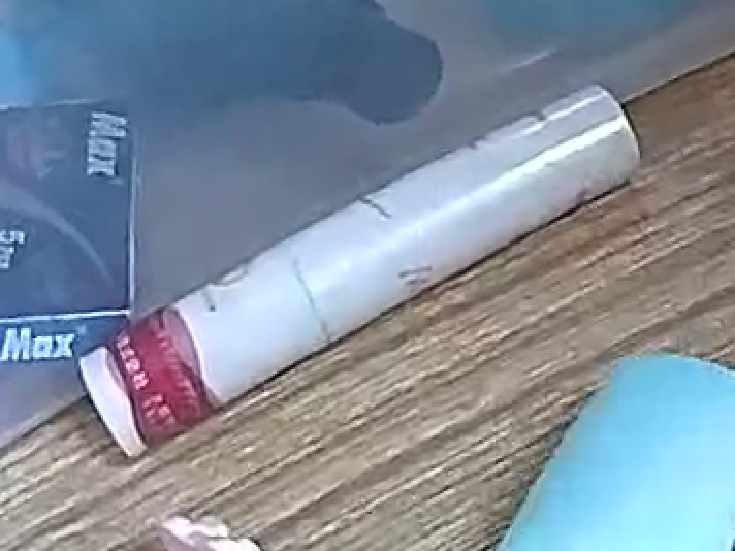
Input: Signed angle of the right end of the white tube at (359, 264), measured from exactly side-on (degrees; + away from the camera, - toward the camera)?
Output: 7
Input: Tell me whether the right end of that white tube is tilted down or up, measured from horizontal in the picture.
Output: Up
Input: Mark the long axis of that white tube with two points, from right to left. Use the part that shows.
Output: (629, 119) and (98, 420)
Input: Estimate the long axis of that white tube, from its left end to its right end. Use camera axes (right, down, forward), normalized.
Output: (0.87, -0.48, 0.12)
